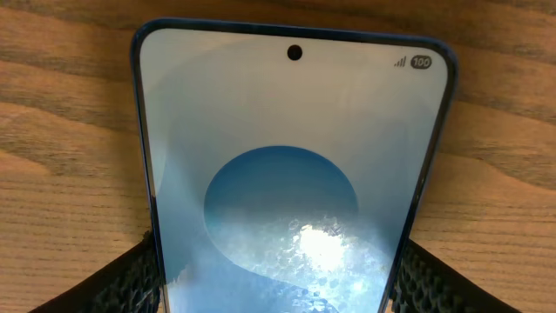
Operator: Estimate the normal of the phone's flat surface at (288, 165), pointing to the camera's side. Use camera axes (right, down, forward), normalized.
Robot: (0.00, 0.38, -0.93)
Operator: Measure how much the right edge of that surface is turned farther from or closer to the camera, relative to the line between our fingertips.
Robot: 0 degrees
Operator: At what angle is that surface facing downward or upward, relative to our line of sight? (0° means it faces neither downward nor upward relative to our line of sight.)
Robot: downward by 24 degrees
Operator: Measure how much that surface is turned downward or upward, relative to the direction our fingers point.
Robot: upward by 4 degrees
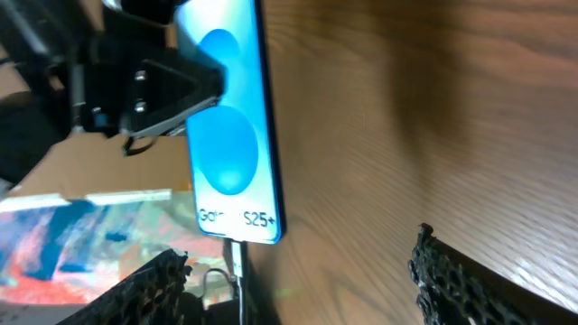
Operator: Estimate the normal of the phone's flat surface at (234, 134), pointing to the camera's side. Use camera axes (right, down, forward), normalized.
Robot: (-0.58, 0.12, -0.81)
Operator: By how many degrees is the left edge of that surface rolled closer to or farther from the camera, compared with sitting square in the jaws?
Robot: farther from the camera by 36 degrees
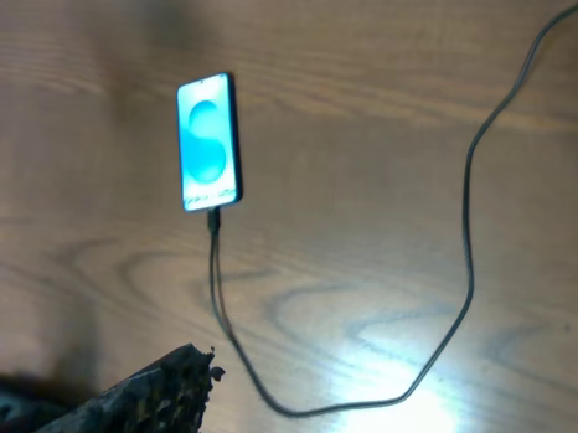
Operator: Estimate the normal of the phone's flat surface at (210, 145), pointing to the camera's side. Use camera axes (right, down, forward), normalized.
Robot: (-0.50, -0.12, -0.86)
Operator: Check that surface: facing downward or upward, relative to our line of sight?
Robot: upward
